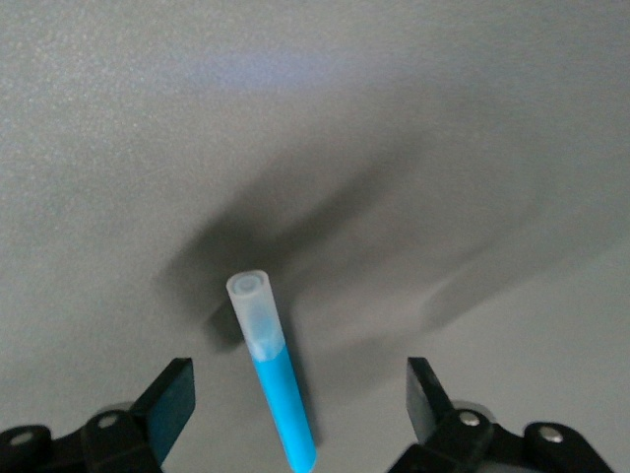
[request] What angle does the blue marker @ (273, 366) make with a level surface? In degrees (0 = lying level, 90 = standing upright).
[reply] 1 degree.
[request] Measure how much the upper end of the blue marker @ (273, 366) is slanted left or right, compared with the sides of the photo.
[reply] Left by 18 degrees.
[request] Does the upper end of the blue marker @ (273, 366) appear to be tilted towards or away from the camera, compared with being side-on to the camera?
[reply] Towards.
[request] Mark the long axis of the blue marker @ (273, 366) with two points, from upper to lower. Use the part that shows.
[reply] (243, 272) and (307, 472)
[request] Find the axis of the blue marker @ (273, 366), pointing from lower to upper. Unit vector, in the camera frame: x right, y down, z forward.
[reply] [-0.14, -0.83, -0.54]
